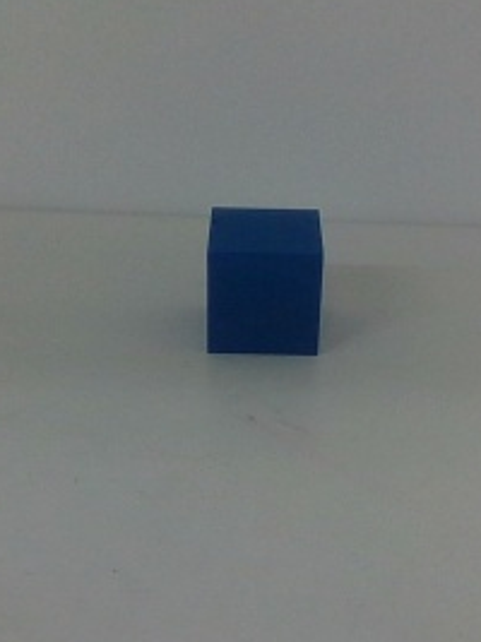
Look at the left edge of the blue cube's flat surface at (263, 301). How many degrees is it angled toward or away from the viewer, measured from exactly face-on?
1 degree away

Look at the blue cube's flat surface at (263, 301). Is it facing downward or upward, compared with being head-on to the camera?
down

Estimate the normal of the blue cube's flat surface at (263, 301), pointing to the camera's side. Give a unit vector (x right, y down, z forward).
(-0.04, 0.55, -0.83)

